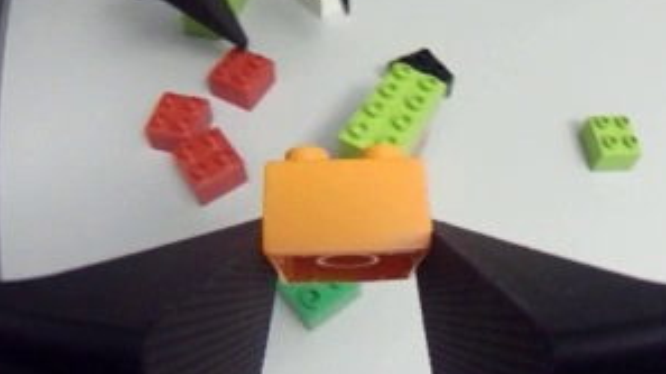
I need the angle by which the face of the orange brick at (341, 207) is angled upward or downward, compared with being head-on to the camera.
upward by 22 degrees

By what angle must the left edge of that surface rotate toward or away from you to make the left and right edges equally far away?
turn it toward me by 1 degree

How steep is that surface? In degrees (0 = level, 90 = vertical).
9 degrees

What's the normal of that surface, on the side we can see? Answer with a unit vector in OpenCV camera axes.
(-0.04, -0.40, -0.91)

